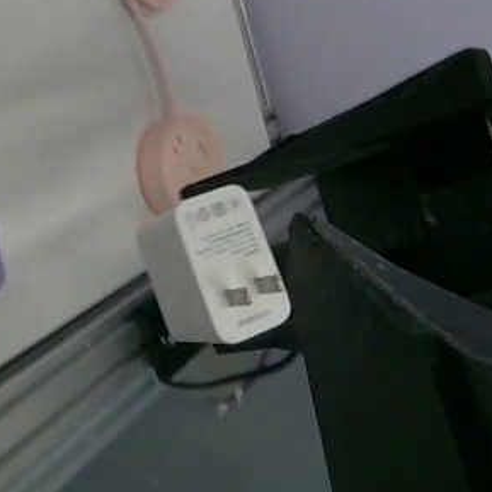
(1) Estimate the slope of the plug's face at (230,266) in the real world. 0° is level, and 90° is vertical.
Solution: 34°
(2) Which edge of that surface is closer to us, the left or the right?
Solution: the left edge
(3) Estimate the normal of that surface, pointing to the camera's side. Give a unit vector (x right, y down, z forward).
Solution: [0.42, -0.04, -0.91]
